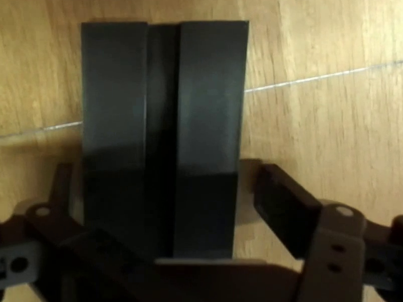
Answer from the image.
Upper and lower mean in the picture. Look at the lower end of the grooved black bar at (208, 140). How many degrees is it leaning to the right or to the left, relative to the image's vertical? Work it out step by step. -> Ends: lower (199, 261); upper (217, 21)
Result: left by 4°
